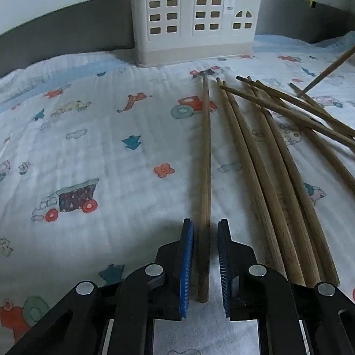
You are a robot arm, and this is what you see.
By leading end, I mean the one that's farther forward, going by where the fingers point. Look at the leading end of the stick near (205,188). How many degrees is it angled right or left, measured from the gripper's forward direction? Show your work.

Ends: upper (207,74); lower (203,302)
Axis, lower to upper (right, down, forward): (0.09, -0.77, 0.63)
Fingers: (0.11, -0.30, 0.95)
Result: 1 deg right

